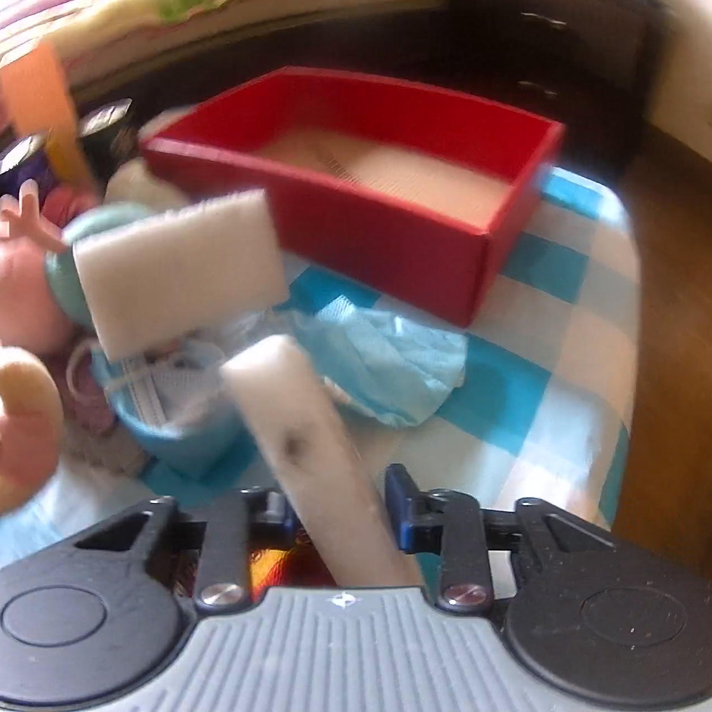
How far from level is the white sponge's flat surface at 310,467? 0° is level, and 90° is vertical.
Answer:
29 deg.
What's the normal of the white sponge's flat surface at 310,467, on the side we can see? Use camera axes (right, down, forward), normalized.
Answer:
[0.06, -0.11, -0.99]
